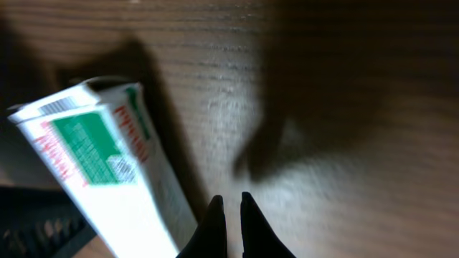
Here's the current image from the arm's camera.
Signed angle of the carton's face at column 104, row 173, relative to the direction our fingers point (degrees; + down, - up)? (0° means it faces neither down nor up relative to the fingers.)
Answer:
2
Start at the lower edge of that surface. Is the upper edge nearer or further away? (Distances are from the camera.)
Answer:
Nearer.
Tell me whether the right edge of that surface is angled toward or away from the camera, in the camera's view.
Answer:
Toward.
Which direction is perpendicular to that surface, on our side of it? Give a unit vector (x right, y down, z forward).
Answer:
x=-0.24, y=0.43, z=-0.87
